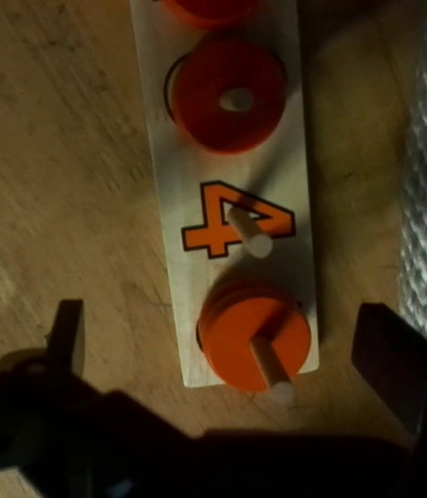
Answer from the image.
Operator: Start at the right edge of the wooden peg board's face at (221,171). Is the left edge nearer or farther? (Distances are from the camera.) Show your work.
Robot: Normal (right, down, forward): (0.15, 0.25, -0.96)
Result: Nearer.
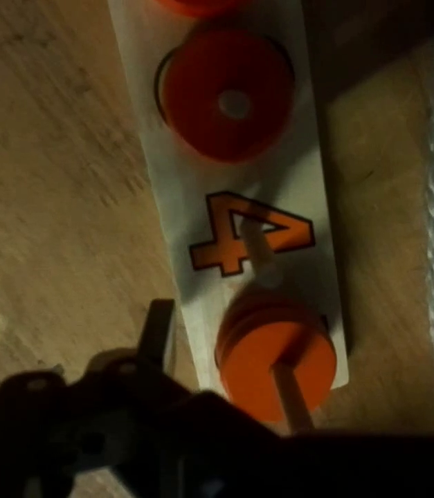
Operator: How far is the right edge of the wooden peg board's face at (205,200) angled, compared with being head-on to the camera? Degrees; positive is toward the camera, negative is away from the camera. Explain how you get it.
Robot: Normal (right, down, forward): (0.09, 0.30, -0.95)
Result: -4
